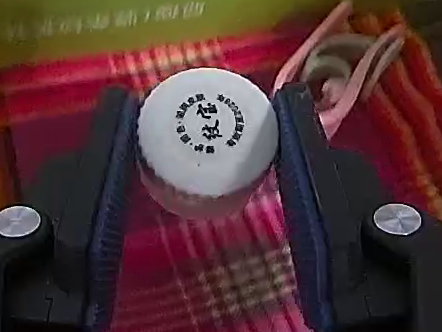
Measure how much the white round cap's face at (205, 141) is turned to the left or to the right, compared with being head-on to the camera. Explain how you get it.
Normal (right, down, forward): (0.10, -0.29, -0.95)
Result: 5 degrees to the right.

